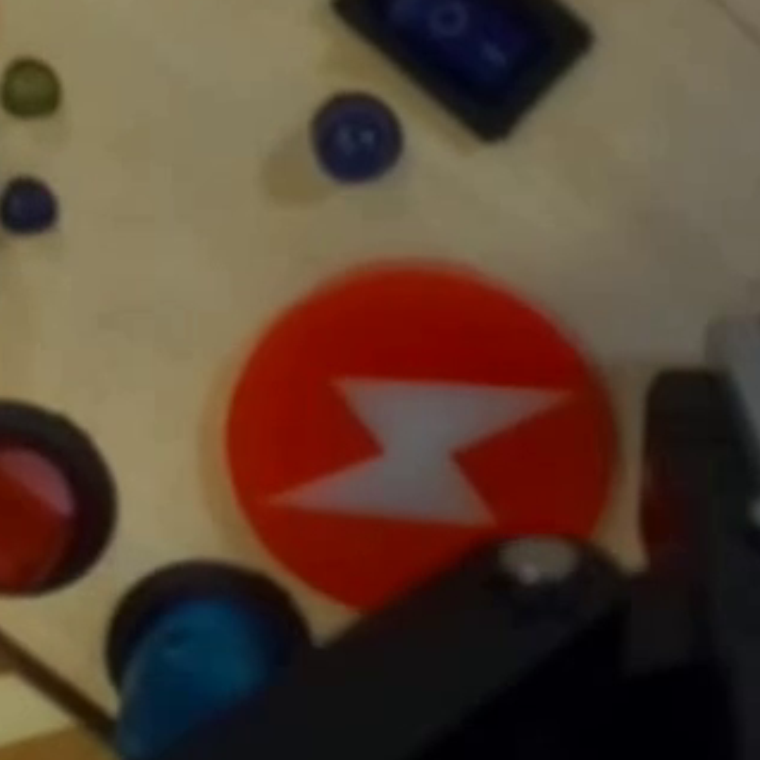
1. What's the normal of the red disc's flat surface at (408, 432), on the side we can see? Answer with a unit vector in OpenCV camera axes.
(-0.11, 0.35, -0.93)
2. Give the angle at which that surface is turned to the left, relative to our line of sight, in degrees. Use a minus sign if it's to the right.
6
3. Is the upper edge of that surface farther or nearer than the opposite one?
Nearer.
